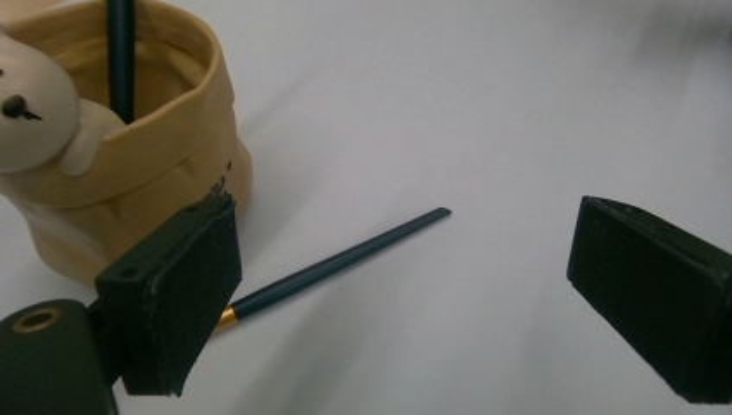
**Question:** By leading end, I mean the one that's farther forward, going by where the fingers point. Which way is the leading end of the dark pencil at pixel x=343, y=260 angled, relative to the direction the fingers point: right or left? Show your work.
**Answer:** Ends: right x=449, y=208; left x=229, y=316
Axis, left to right (right, down, forward): [0.85, -0.38, 0.37]
Fingers: [0.00, -0.30, 0.95]
Result: Right

